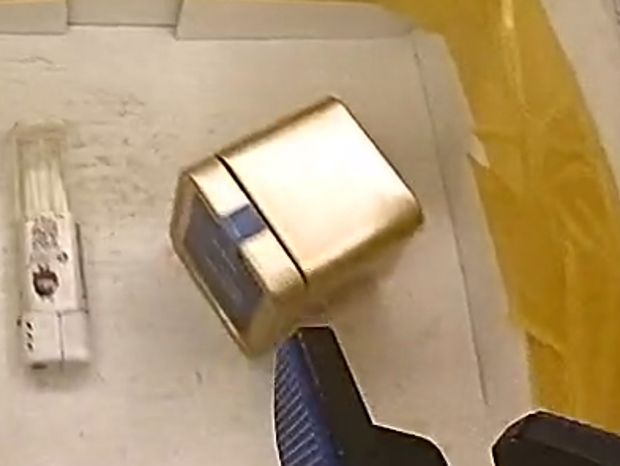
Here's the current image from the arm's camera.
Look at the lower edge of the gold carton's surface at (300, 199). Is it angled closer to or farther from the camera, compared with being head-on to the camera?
closer to the camera
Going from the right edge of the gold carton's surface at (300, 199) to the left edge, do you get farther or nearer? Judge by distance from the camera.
nearer
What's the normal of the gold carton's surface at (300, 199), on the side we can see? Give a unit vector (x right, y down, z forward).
x=0.24, y=-0.40, z=-0.88
